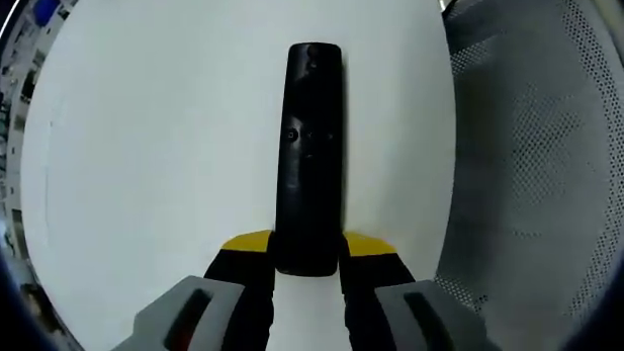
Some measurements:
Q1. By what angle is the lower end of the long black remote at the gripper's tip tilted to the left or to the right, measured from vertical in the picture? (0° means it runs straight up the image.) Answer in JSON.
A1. {"direction": "left", "degrees": 2}

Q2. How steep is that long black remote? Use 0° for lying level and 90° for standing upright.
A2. 2 degrees

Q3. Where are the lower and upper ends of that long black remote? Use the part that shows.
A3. (307, 276) and (315, 42)

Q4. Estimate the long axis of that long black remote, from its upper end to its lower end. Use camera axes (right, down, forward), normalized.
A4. (-0.03, 1.00, 0.01)

